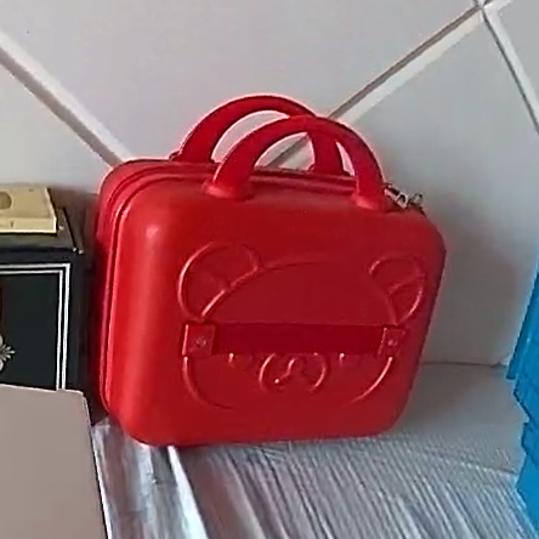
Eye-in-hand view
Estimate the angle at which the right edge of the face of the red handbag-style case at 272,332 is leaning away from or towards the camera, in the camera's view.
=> Away by 27°
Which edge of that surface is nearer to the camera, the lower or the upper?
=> Upper
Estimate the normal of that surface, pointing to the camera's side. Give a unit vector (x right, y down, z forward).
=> x=0.40, y=0.37, z=-0.84
